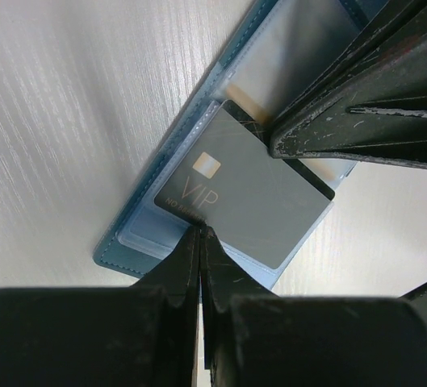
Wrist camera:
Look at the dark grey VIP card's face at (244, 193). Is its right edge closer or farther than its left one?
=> farther
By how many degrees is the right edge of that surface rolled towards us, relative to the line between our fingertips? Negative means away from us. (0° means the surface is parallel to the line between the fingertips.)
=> -20
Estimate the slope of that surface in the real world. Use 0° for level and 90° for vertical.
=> 5°
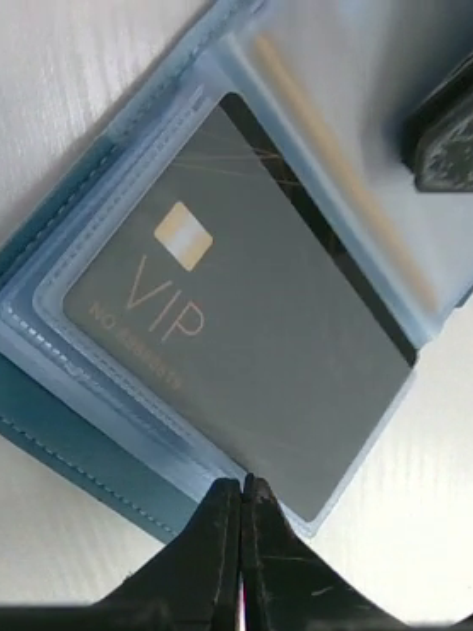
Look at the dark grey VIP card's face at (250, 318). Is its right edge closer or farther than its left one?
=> farther
